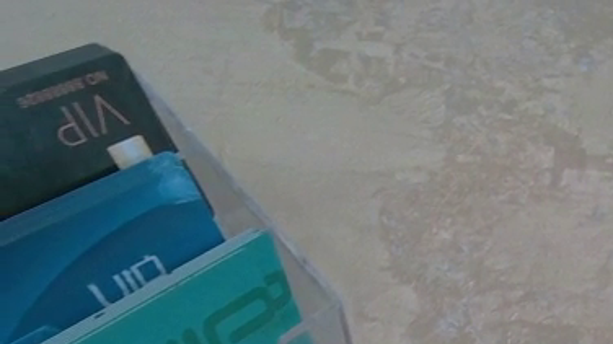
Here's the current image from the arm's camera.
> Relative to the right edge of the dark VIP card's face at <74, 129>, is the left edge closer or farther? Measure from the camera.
Closer
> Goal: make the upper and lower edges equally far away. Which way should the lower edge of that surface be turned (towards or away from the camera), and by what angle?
Turn it 13° away from the camera
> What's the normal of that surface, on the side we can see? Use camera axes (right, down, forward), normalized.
(0.50, -0.17, -0.85)
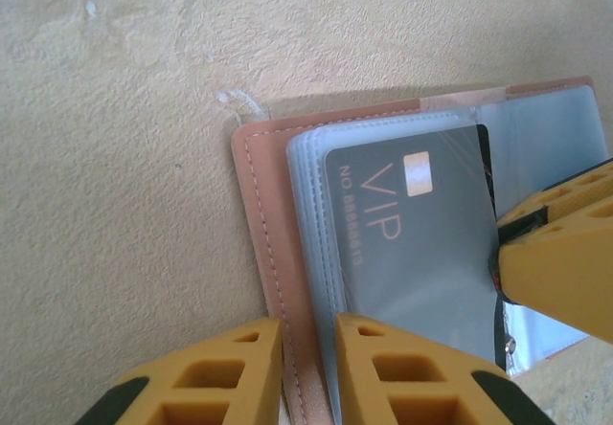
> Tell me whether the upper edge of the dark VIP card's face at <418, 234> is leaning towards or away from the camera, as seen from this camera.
Towards
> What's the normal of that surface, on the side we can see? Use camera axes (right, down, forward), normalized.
(0.41, 0.09, -0.91)
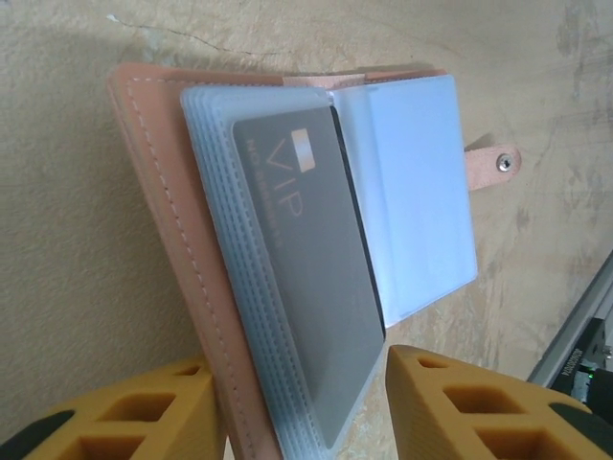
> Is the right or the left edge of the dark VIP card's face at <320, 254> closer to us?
Left
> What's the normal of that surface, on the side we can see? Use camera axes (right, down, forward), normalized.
(0.85, -0.12, -0.51)
